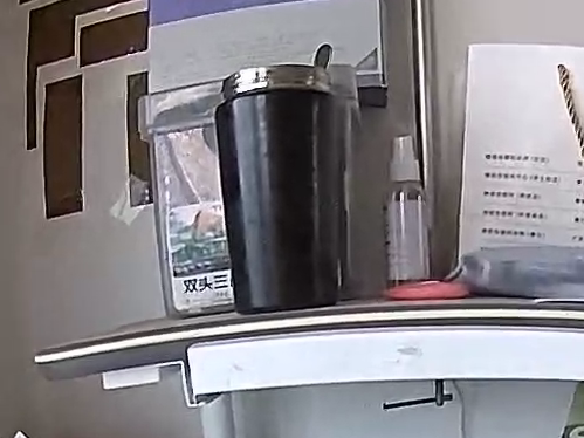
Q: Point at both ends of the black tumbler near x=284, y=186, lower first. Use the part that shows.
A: x=288, y=310 and x=284, y=65
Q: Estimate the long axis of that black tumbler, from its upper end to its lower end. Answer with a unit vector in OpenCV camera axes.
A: x=0.04, y=1.00, z=-0.06
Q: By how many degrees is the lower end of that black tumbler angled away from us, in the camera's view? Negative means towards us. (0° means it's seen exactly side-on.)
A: -6
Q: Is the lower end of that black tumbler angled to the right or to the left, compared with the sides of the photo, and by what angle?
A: Right by 1 deg
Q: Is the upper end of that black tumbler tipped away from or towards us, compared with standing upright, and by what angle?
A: Towards by 1 deg
